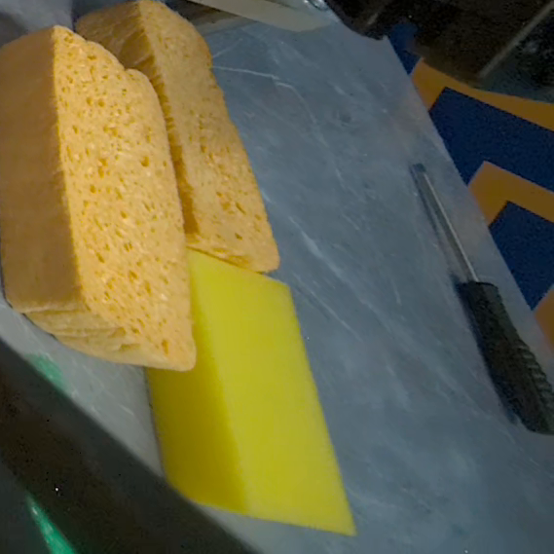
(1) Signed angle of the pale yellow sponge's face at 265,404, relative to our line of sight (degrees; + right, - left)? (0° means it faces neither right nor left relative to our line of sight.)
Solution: 65
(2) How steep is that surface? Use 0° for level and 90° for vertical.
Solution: 1°.
